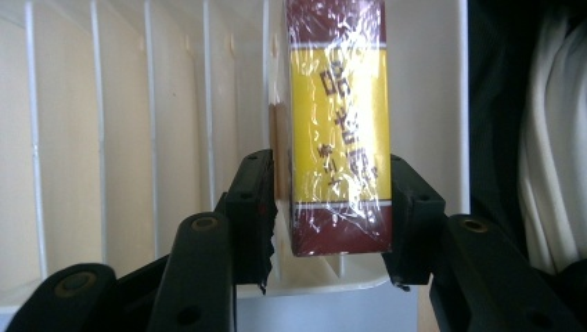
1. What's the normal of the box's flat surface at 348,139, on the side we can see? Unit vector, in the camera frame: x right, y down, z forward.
[0.09, 0.03, -1.00]
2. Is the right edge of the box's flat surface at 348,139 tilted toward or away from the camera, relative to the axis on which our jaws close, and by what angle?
5° away from the camera
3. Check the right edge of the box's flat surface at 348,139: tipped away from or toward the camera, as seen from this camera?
away from the camera
